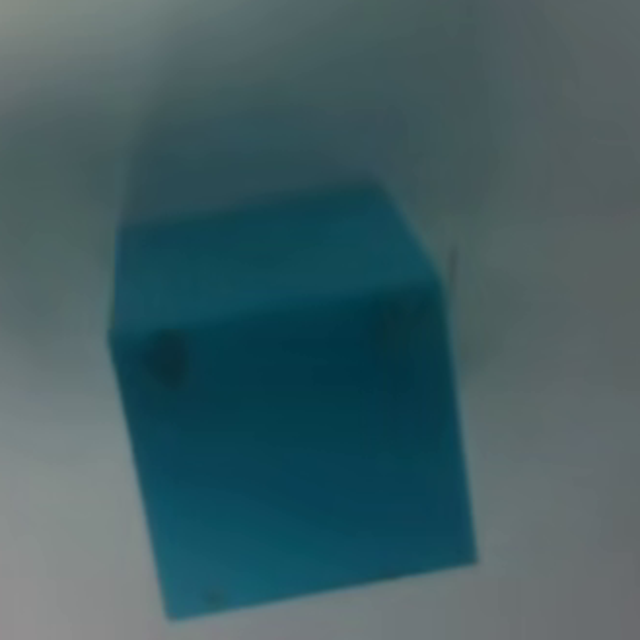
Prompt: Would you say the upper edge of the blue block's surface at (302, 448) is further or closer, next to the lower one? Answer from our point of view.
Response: closer

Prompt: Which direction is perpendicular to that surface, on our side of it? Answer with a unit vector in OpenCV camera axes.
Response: (0.13, 0.34, -0.93)

